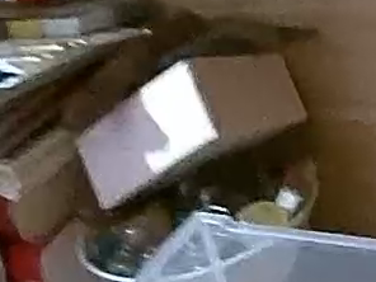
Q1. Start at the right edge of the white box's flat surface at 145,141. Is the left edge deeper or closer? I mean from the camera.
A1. deeper

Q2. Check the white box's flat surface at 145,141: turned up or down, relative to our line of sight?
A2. down

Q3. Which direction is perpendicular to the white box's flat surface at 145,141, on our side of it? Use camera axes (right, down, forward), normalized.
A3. (-0.58, 0.19, -0.79)

